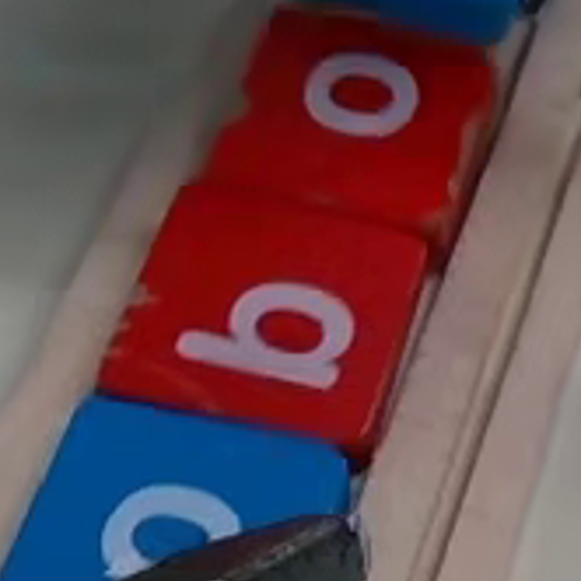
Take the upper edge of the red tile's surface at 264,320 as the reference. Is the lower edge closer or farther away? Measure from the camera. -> closer
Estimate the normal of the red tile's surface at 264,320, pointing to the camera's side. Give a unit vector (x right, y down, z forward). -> (-0.06, -0.54, -0.84)
